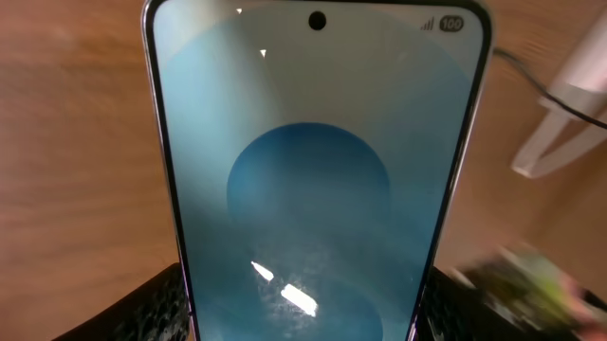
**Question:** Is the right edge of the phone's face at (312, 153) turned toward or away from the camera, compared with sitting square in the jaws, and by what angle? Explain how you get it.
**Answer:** Normal (right, down, forward): [-0.02, 0.38, -0.93]
Line between the fingertips: [1.00, 0.01, 0.00]
Result: Toward by 1 degree.

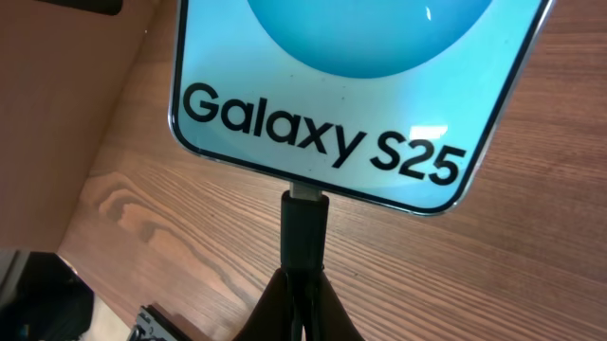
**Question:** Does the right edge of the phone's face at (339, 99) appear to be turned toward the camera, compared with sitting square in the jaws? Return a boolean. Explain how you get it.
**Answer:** Normal (right, down, forward): [-0.15, 0.24, -0.96]
Line between the fingertips: [1.00, 0.01, 0.00]
Result: True

